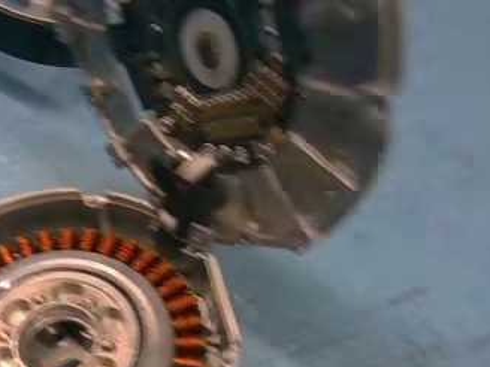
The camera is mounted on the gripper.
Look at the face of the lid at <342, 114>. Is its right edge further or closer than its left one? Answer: closer
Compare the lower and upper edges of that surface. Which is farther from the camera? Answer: lower
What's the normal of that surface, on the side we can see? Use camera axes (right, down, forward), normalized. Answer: (-0.73, 0.31, -0.61)
